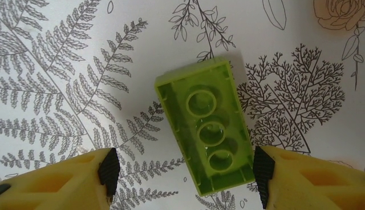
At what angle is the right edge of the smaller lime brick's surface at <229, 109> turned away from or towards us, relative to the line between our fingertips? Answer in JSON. {"direction": "away", "degrees": 2}
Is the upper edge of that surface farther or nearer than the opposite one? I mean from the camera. Nearer
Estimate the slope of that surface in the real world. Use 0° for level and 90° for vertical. 1 degree
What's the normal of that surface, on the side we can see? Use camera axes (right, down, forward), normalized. x=0.04, y=0.43, z=-0.90
